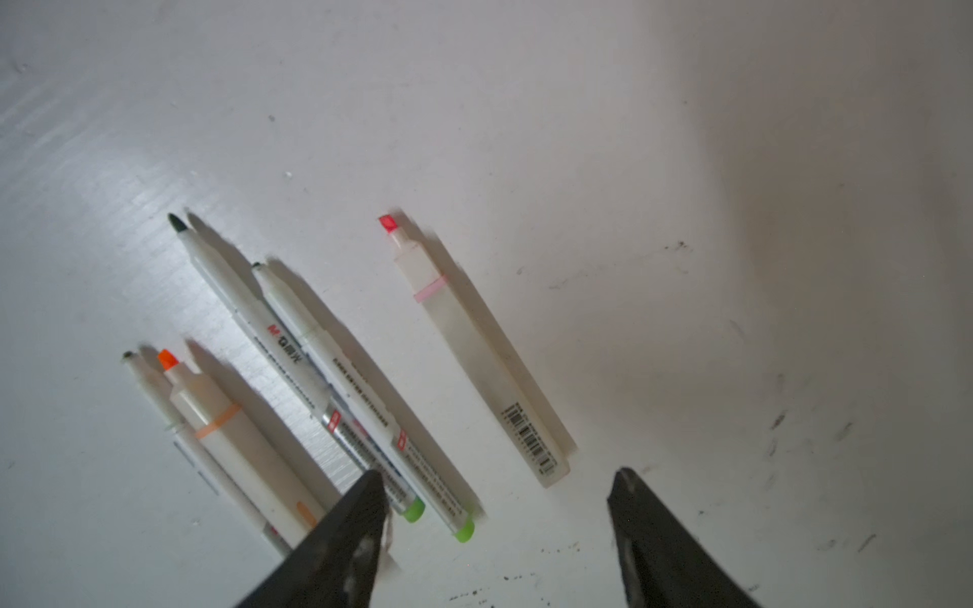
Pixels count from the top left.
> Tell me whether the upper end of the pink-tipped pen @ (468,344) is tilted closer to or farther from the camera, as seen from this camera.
closer
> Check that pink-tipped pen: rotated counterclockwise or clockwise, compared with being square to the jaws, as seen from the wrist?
CCW
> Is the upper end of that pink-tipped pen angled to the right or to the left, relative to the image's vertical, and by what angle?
left by 33 degrees
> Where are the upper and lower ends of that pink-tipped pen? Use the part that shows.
(383,215) and (558,480)
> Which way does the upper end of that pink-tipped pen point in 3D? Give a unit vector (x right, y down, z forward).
x=-0.54, y=-0.81, z=-0.24
